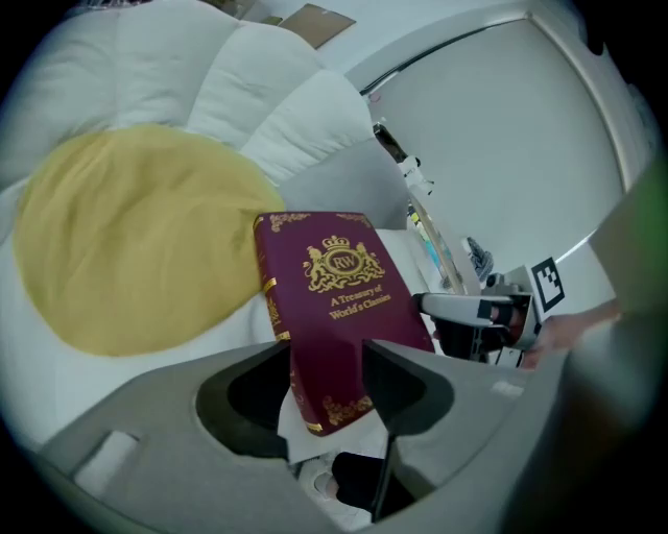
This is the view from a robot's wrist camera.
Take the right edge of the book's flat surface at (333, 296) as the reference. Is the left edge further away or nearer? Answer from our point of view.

Nearer.

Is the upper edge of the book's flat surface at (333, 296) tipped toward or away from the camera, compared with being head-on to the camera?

Away.

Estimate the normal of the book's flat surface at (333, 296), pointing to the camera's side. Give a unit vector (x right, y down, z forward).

x=0.35, y=-0.50, z=-0.80

